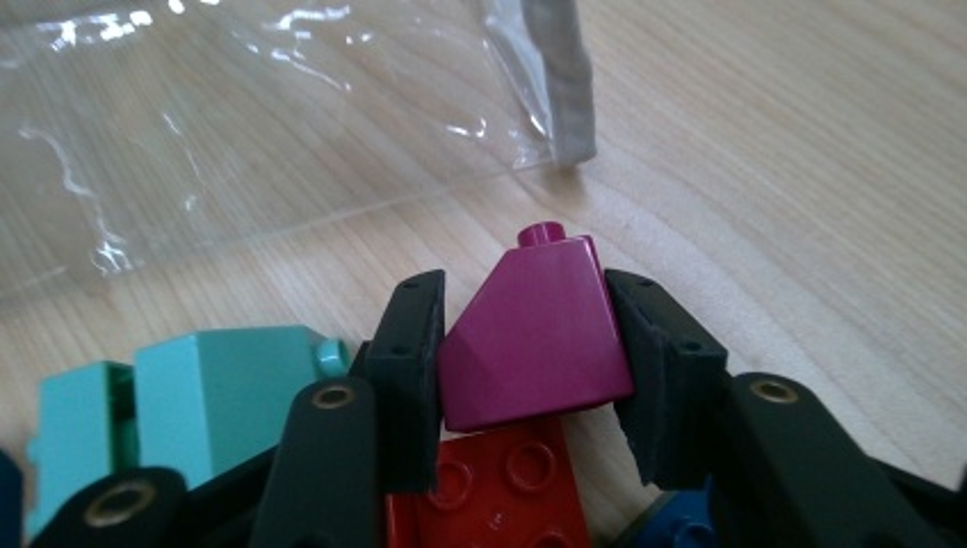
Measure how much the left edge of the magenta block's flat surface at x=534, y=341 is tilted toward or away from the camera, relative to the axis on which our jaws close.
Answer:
Away by 6°
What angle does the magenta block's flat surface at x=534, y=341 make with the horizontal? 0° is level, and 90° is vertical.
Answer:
4°
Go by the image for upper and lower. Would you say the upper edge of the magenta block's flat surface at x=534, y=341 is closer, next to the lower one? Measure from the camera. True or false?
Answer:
False
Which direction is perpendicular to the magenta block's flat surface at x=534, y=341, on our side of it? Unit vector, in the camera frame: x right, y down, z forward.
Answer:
(-0.10, -0.38, -0.92)
